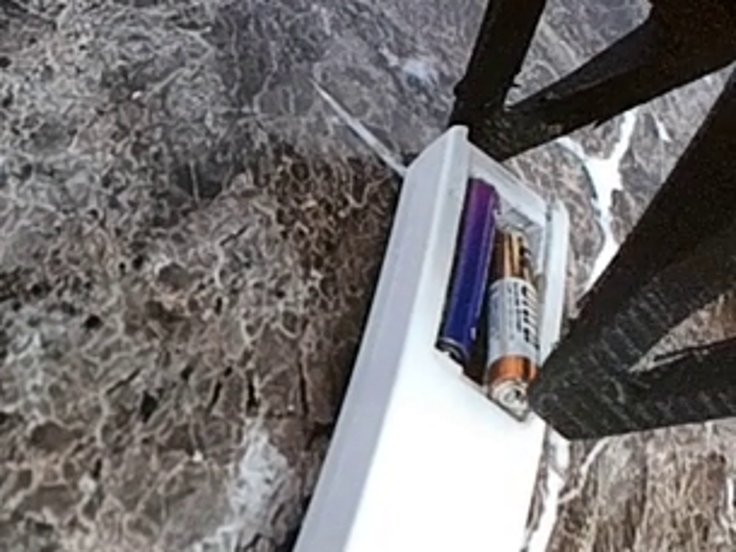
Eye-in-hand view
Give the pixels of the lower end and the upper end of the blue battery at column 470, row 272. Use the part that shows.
column 453, row 362 and column 484, row 182
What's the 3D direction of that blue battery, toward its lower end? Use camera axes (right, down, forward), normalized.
x=-0.23, y=0.74, z=-0.63
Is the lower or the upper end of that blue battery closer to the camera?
Lower
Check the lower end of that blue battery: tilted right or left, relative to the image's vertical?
Left
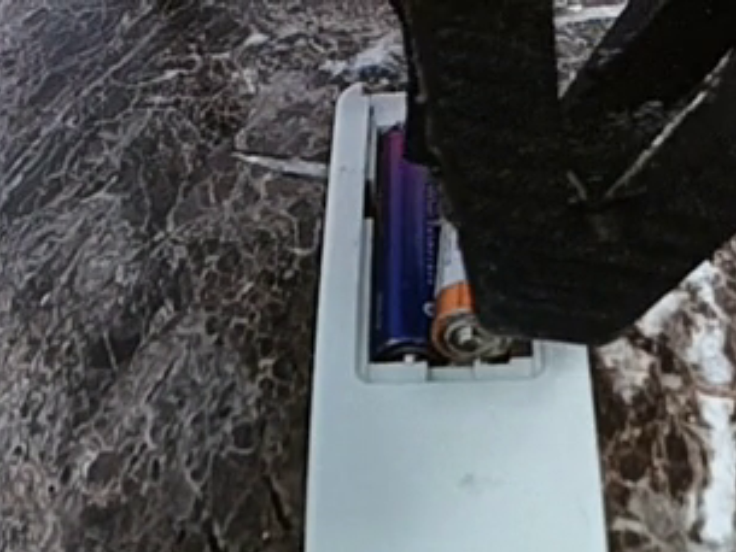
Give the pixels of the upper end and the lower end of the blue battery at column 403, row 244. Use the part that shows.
column 402, row 128 and column 405, row 359
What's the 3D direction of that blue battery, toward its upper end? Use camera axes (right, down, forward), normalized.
x=0.01, y=-0.77, z=0.64
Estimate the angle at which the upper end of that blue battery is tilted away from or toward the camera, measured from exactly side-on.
Away by 43 degrees
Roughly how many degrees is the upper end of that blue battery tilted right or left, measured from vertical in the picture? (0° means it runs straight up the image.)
Left by 1 degree
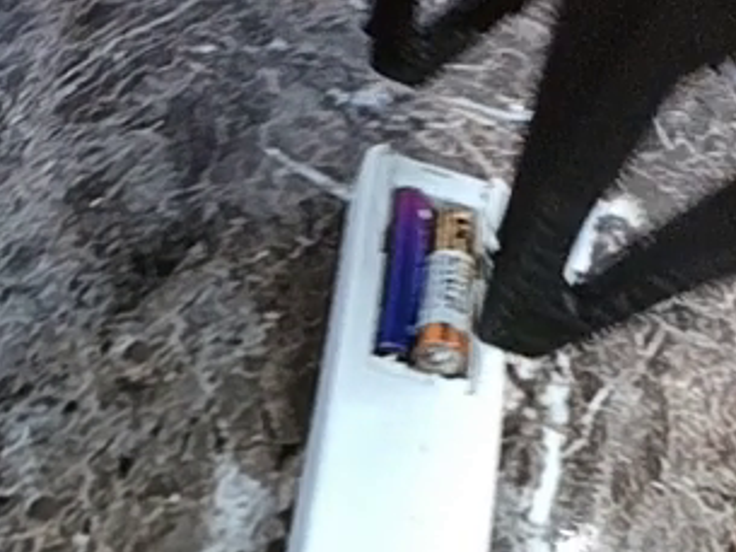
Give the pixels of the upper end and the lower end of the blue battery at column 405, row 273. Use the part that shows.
column 416, row 189 and column 392, row 357
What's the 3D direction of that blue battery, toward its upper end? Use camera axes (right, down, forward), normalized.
x=0.14, y=-0.80, z=0.59
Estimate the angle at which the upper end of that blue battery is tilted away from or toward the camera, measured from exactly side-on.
Away by 37 degrees
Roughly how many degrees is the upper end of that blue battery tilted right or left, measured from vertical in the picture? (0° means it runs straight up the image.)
Right by 8 degrees
